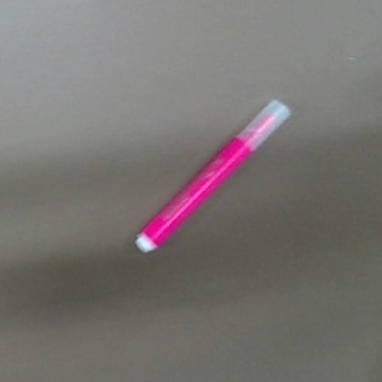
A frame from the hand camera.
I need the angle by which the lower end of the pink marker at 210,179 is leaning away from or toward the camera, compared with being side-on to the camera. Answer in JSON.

{"direction": "toward", "degrees": 7}

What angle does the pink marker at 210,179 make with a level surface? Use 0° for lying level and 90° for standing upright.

1°.

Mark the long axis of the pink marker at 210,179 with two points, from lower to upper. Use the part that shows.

141,249 and 283,104

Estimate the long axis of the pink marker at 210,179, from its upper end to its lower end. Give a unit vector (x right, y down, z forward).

[-0.69, 0.72, -0.09]

